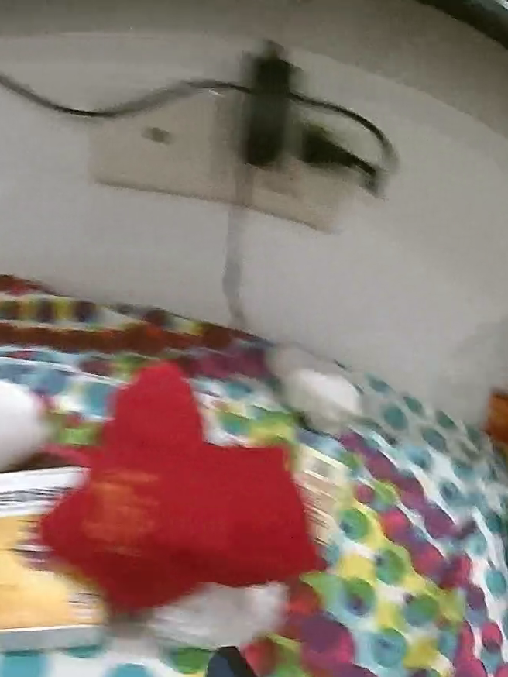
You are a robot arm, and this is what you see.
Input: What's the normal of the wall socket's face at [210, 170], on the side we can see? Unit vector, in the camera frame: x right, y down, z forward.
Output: [-0.08, 0.55, -0.83]
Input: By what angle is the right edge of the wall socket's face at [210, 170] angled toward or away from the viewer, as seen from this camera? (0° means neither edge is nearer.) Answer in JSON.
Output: {"direction": "toward", "degrees": 6}
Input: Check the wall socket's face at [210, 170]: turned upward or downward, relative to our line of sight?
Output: Down.
